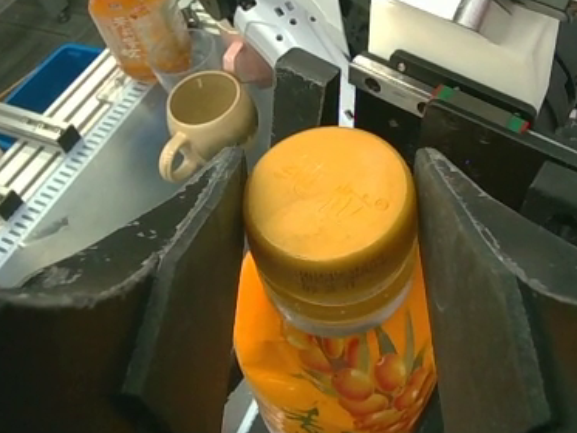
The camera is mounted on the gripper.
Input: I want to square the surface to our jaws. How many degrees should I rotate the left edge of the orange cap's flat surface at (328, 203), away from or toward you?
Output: turn it 5 degrees toward me
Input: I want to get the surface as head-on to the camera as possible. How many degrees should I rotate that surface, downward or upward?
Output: turn it 33 degrees downward
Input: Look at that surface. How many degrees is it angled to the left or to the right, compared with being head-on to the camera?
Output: 7 degrees to the left
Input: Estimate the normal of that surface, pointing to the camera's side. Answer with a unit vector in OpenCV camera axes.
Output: [-0.16, -0.53, -0.83]
